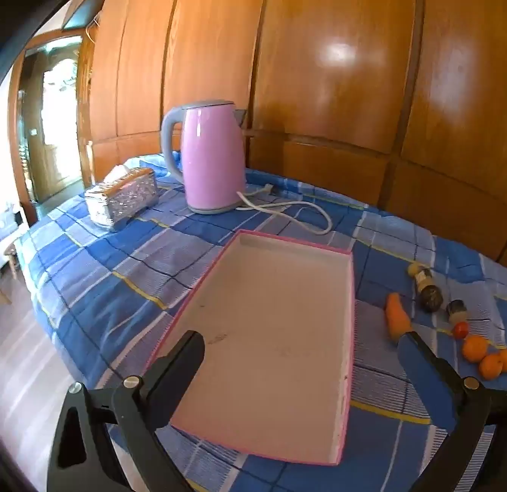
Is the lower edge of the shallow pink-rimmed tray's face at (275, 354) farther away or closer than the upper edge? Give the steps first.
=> Normal (right, down, forward): (0.01, -0.82, -0.57)
Result: closer
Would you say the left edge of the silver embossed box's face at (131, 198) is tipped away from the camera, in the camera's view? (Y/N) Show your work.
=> Normal (right, down, forward): (0.89, 0.19, -0.41)
Result: N
